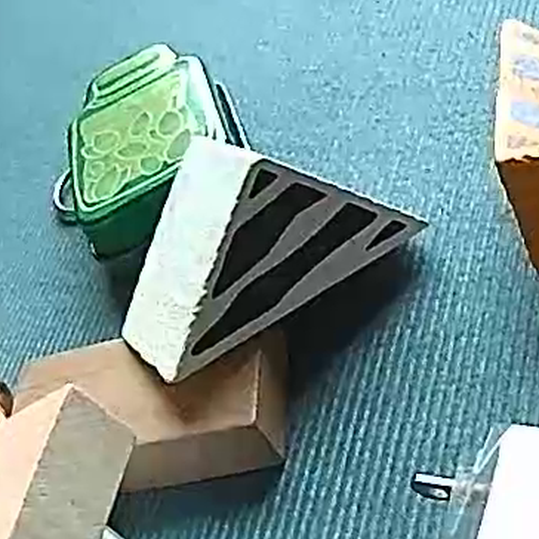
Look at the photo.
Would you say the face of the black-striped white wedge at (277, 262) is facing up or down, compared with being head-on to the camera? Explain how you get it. Normal (right, down, forward): [0.44, 0.26, -0.86]
Result: down
